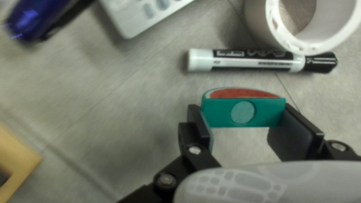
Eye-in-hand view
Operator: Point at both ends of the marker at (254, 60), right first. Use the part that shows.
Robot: (337, 65) and (188, 57)
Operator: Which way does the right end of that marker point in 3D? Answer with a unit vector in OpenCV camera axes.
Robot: x=1.00, y=0.07, z=0.05
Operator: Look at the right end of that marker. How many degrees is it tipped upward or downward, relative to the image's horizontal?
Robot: 3° down
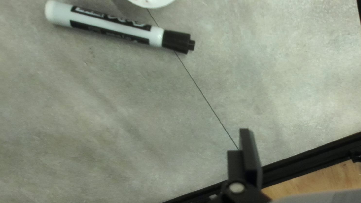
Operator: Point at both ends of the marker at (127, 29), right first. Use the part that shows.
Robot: (194, 45) and (45, 10)
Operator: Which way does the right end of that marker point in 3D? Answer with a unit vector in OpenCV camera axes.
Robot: x=0.98, y=0.18, z=-0.04
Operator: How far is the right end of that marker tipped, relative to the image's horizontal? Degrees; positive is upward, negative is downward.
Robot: -13
